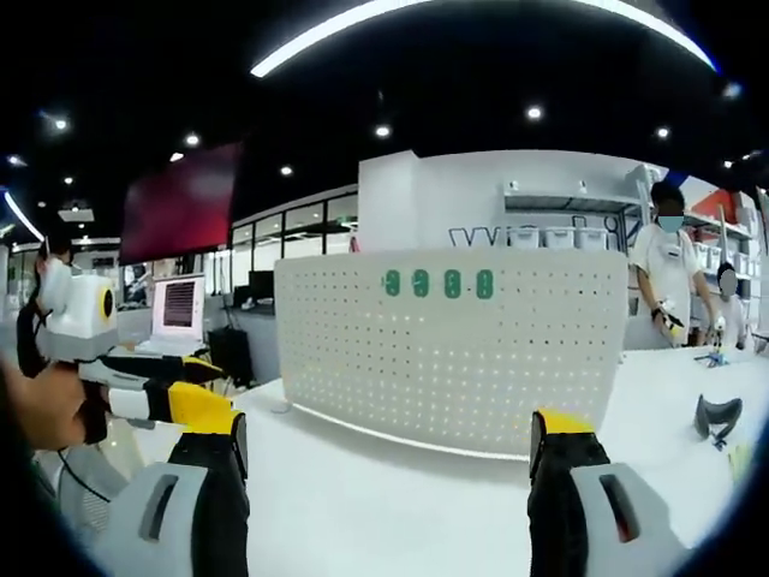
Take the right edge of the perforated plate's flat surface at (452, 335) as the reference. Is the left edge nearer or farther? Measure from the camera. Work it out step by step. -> Normal (right, down, forward): [-0.45, 0.05, -0.89]
Result: farther
